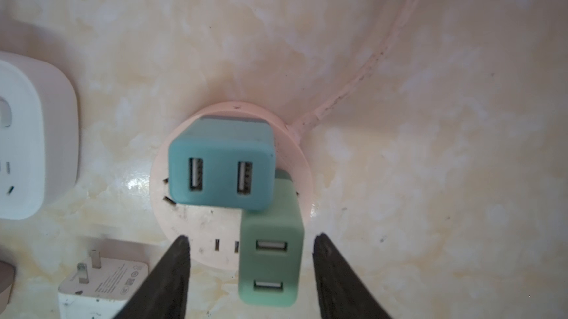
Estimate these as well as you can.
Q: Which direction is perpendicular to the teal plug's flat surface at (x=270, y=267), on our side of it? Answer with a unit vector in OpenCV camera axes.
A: [0.12, 0.38, -0.92]
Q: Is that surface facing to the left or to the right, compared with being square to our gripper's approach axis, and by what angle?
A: to the left by 2°
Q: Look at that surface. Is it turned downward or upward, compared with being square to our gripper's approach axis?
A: upward
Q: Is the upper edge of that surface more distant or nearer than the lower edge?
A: nearer
